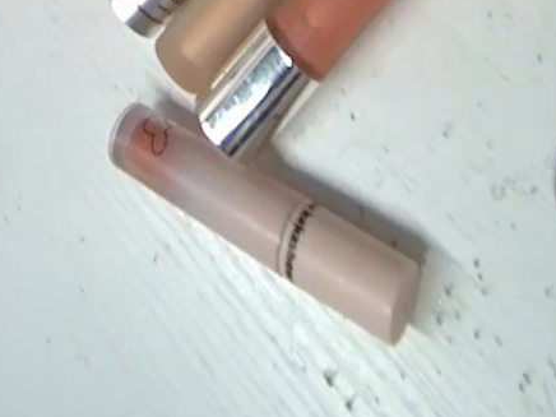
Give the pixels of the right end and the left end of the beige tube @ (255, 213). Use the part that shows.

(412, 311) and (115, 127)

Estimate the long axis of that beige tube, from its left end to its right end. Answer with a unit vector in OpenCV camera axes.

[0.84, 0.39, -0.36]

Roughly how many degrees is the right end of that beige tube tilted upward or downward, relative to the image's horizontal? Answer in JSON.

{"direction": "down", "degrees": 32}

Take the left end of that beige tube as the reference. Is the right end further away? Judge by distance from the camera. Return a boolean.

False

